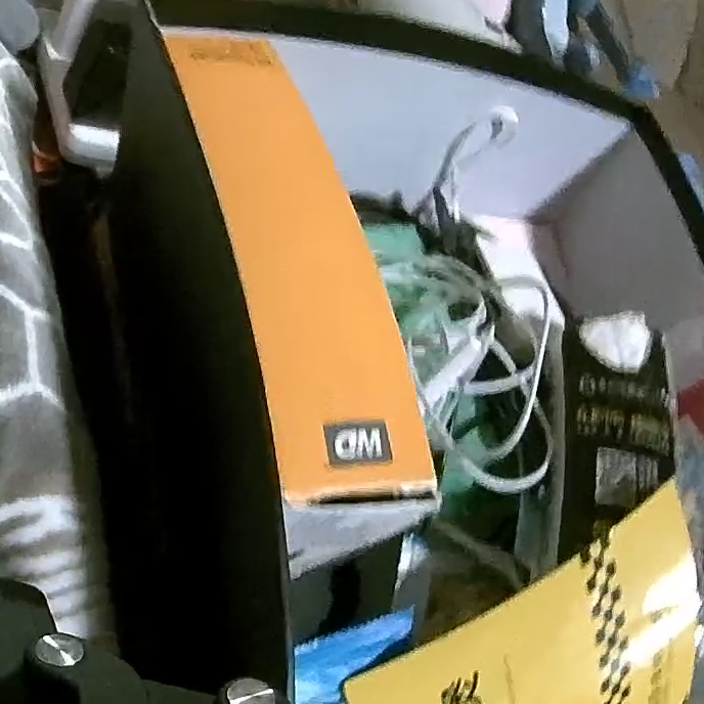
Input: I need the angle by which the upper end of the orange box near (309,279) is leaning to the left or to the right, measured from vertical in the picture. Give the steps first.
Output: Ends: upper (201,16); lower (366,556)
Result: 17° to the left
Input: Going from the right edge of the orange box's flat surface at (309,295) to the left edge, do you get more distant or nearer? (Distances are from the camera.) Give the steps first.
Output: Normal (right, down, forward): x=0.47, y=-0.49, z=-0.73
Result: nearer
